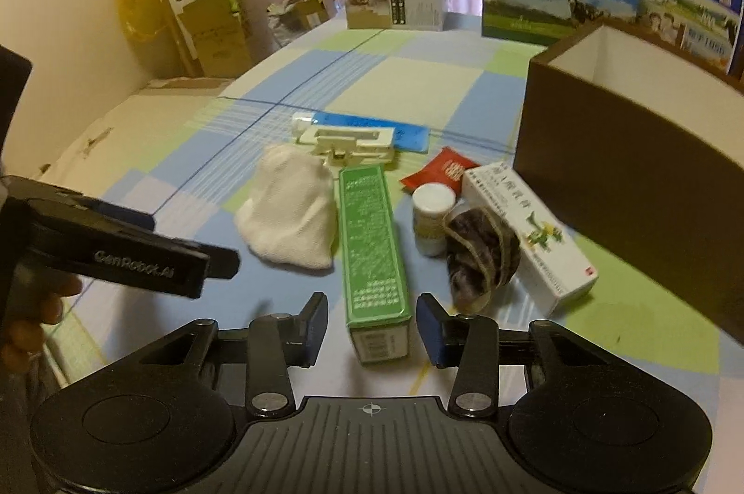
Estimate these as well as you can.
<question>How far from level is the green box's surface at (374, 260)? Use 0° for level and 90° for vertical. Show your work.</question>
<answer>Normal (right, down, forward): x=-0.15, y=-0.59, z=-0.79
Up: x=-0.10, y=-0.60, z=-0.79
Result: 3 deg</answer>
